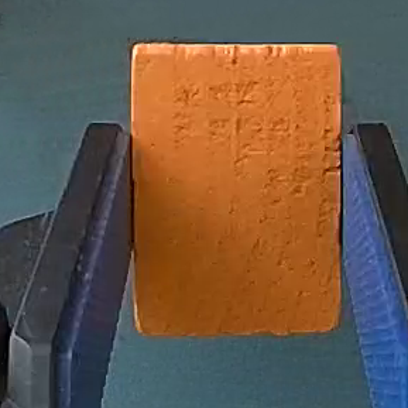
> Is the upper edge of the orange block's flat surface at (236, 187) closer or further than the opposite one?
Closer.
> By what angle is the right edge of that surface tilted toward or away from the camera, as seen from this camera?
0 degrees.
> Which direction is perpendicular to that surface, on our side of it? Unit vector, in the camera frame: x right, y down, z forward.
(-0.03, 0.25, -0.97)
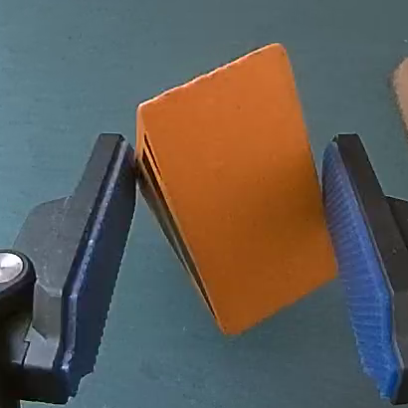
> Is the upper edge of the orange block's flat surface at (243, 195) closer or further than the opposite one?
Closer.
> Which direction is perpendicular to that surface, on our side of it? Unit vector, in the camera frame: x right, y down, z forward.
(0.32, 0.44, -0.84)
